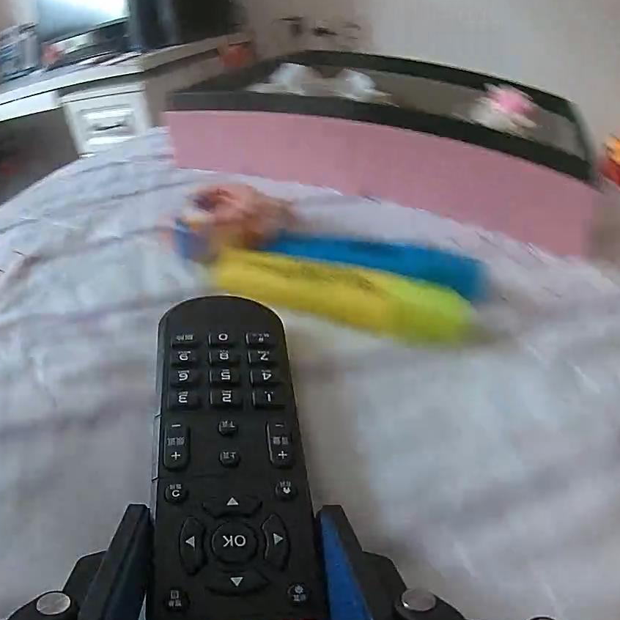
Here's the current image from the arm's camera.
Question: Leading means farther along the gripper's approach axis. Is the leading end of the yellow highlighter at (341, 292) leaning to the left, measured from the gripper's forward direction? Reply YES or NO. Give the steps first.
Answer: Ends: left (210, 265); right (470, 327)
Axis, right to left (right, down, forward): x=-0.95, y=-0.22, z=0.24
Fingers: x=-0.17, y=-0.05, z=0.98
Result: YES

